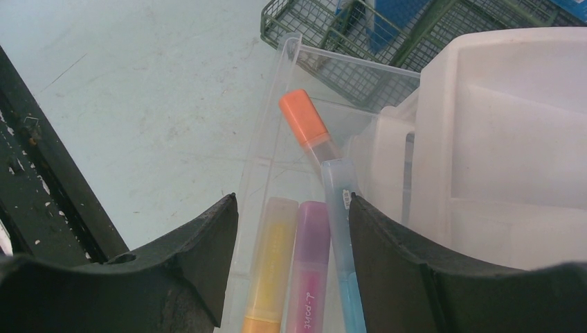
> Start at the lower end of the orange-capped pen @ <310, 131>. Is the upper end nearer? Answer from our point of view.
No
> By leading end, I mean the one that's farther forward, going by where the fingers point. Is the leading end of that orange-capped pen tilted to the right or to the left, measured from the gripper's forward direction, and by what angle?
31° left
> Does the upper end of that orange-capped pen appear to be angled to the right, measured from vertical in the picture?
No
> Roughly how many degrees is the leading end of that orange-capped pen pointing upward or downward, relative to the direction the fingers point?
28° up
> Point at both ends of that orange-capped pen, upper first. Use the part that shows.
<288, 92> and <331, 170>
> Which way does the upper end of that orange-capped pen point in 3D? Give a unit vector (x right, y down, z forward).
x=-0.46, y=-0.87, z=0.17
